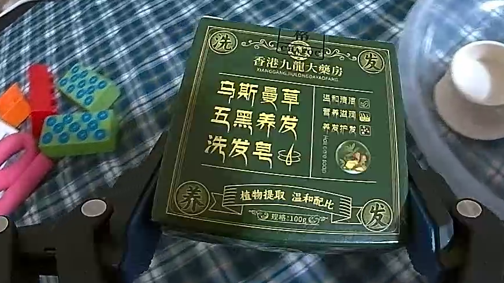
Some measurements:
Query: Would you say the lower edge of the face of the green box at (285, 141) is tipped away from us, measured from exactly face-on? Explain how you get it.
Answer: Normal (right, down, forward): [0.04, -0.33, -0.94]
Result: nope
